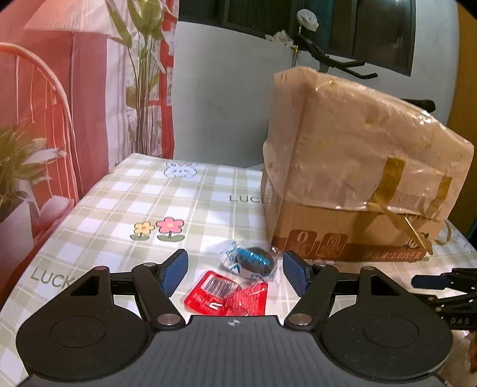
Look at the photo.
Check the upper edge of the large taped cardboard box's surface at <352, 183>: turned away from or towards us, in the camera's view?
Towards.
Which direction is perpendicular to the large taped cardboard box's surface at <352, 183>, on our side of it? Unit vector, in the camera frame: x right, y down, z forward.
(-0.08, 0.52, -0.85)
